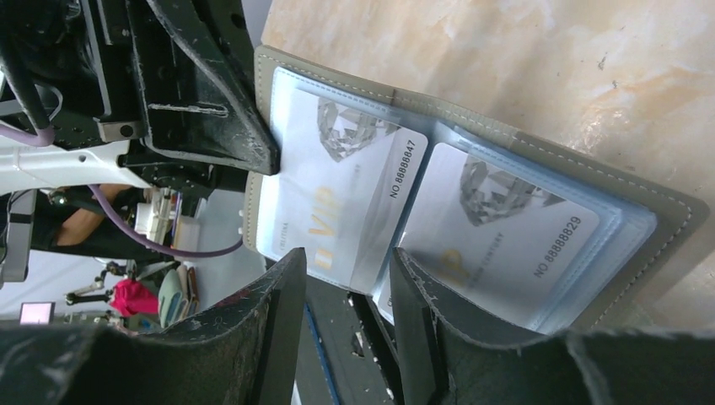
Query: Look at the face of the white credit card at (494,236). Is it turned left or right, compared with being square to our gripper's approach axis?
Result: Left
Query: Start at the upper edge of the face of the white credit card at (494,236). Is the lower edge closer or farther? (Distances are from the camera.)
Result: Farther
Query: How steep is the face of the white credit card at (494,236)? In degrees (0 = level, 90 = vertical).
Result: 39°
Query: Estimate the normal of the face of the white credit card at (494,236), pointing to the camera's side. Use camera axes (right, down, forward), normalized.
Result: (-0.44, 0.35, -0.82)
